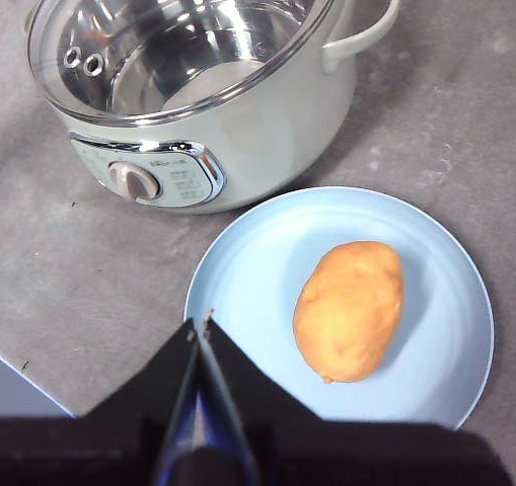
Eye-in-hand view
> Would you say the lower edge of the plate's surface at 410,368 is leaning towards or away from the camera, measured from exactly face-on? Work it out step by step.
Normal (right, down, forward): [-0.19, -0.41, -0.90]
Result: Towards
